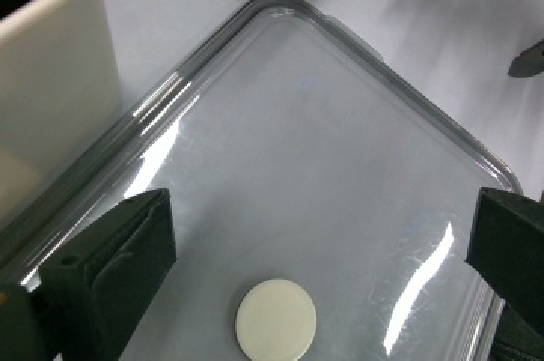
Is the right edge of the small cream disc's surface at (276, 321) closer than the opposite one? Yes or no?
No

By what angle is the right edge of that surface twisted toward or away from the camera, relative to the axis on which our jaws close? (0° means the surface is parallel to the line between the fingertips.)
Away by 18 degrees

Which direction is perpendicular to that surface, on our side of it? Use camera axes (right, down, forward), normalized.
(0.26, -0.24, -0.94)

